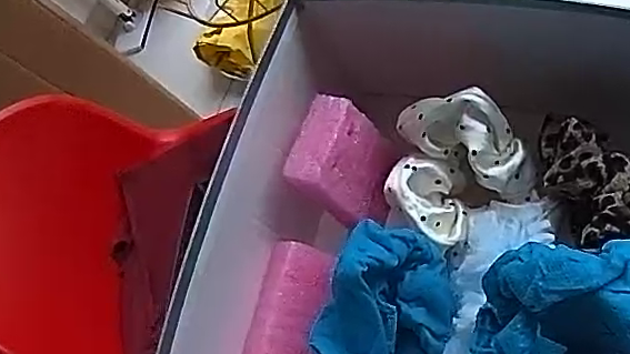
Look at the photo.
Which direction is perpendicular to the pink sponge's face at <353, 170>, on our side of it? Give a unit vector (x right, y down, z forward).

(0.76, 0.14, -0.63)

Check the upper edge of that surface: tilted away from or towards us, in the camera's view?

towards

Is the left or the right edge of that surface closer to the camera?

left

